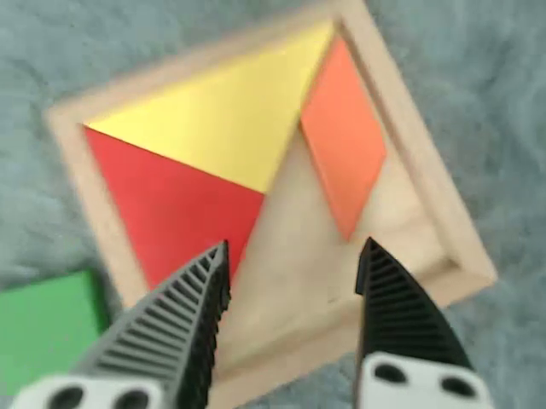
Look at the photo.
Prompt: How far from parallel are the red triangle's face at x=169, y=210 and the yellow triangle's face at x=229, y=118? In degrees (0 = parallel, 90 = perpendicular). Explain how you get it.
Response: Normal (right, down, forward): (0.02, -0.07, -1.00)
Other normal: (0.02, -0.06, -1.00)
Result: 0 degrees.

